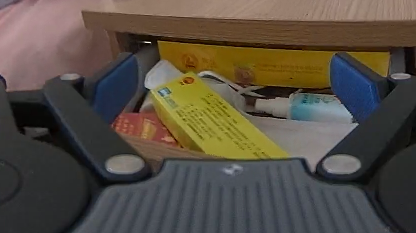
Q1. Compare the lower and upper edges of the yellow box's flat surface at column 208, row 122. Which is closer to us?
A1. lower

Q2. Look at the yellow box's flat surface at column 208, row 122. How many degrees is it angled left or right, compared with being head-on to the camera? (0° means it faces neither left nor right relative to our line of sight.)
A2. left by 8 deg

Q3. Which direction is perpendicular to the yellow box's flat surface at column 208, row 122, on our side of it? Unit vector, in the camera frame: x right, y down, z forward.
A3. (-0.10, -0.68, -0.73)

